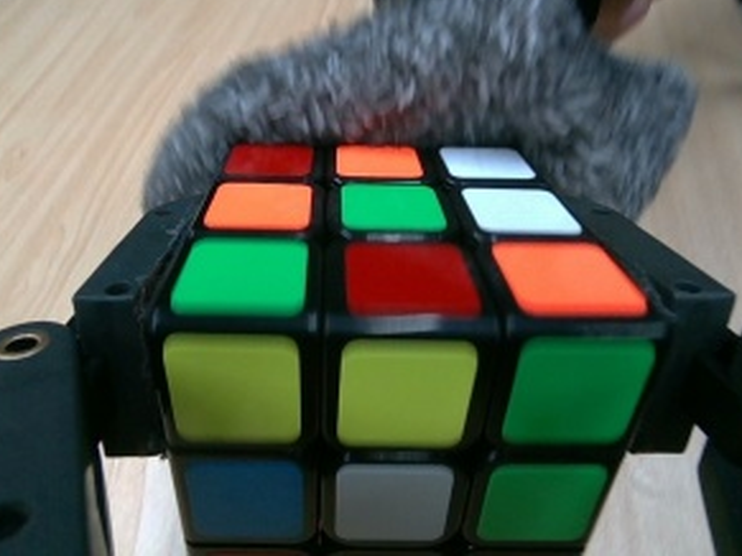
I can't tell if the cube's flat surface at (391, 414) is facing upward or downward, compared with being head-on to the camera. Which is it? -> down
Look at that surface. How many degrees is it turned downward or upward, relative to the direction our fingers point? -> down by 8 deg
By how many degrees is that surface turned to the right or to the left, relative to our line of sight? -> right by 6 deg
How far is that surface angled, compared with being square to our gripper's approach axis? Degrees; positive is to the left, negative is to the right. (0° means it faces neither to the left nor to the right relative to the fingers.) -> 0
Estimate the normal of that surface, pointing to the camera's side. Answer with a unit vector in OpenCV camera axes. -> (0.05, 0.47, -0.88)
